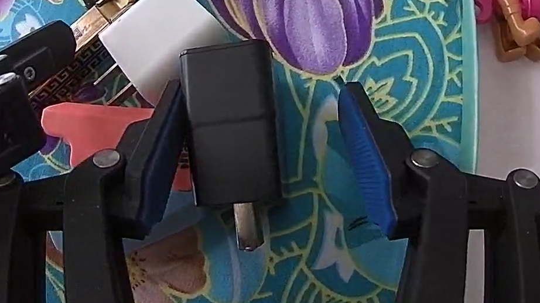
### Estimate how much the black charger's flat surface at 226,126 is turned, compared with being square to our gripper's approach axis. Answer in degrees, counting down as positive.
-44

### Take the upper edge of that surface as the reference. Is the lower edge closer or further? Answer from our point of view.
Closer

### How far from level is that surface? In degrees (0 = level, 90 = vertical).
3°

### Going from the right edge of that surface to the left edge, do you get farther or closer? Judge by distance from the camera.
Farther

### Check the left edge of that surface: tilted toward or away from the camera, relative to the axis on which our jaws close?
Away

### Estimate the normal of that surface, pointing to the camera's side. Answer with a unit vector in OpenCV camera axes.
[-0.12, -0.08, -0.99]

